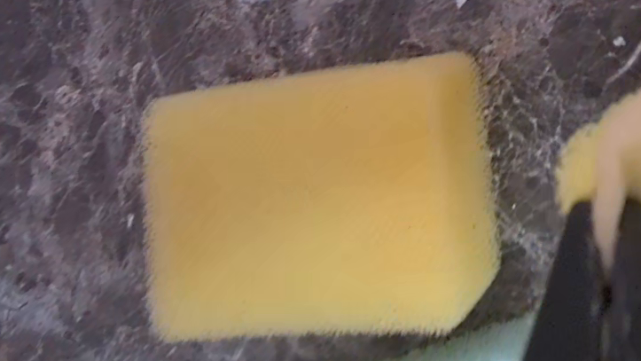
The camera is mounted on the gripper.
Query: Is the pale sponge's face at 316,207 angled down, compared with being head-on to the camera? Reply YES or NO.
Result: YES
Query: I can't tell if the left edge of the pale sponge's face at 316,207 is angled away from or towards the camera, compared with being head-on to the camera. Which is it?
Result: away
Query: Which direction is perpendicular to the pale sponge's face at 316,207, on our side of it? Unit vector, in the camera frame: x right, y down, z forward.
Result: (-0.59, 0.26, -0.77)
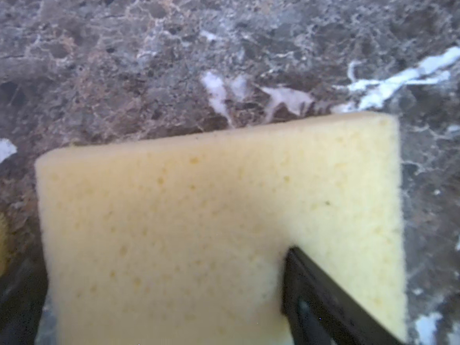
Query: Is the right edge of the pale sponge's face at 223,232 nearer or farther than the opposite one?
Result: farther
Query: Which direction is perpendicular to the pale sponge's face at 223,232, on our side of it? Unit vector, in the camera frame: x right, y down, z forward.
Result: (0.29, 0.25, -0.92)
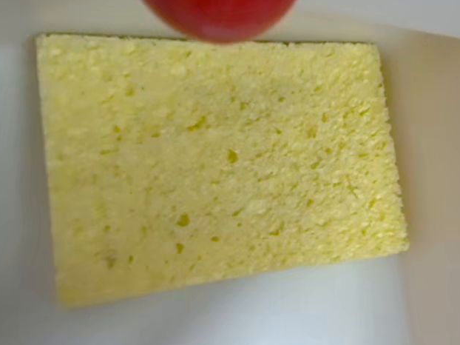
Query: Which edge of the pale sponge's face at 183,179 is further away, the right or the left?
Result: right
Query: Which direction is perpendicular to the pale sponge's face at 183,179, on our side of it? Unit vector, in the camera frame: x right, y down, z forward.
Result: (0.23, -0.18, -0.96)
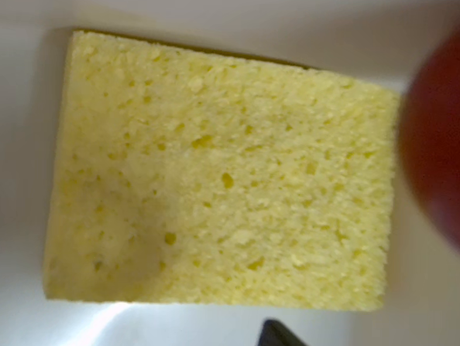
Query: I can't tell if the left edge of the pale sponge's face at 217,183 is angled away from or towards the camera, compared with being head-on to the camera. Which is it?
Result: towards
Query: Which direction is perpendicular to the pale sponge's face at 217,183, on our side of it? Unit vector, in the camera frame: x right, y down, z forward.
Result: (0.50, 0.11, -0.86)
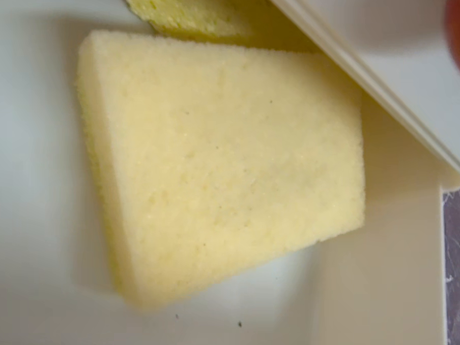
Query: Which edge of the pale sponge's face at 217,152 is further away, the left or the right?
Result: right
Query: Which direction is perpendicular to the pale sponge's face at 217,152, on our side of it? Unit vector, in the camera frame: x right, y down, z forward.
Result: (0.54, -0.10, -0.83)
